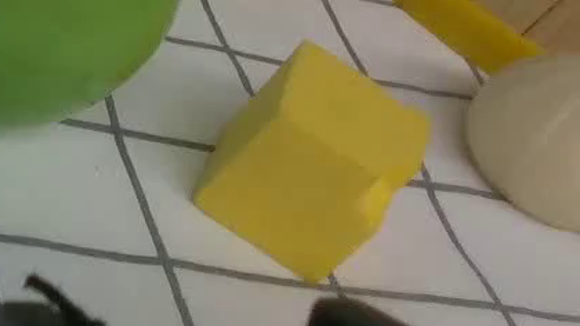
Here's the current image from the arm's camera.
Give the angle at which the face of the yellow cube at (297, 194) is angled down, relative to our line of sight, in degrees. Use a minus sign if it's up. 33
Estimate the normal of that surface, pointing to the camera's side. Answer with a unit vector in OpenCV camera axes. [-0.17, 0.52, -0.84]
